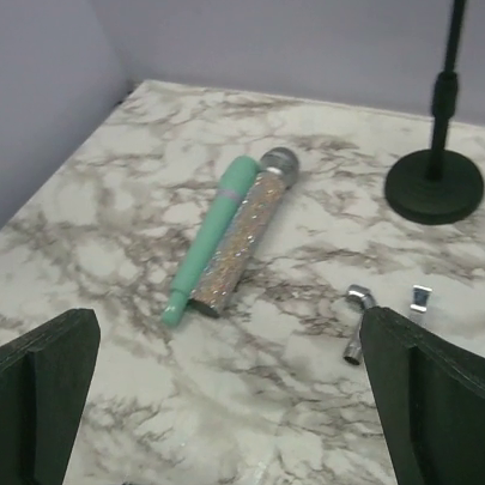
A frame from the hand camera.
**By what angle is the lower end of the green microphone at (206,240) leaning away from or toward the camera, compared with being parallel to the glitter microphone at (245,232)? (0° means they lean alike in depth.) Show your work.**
Ends: lower (164,323); upper (249,156)
Axis, upper to lower (right, down, forward): x=-0.38, y=0.81, z=-0.44
Other ends: lower (201,312); upper (290,150)
Other axis, upper to lower: x=-0.43, y=0.79, z=-0.44
Result: 0 deg

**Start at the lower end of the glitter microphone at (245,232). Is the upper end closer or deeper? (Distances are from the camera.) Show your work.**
Ends: upper (290,150); lower (201,312)
Axis, lower to upper (right, down, forward): x=0.43, y=-0.79, z=0.44
Result: deeper

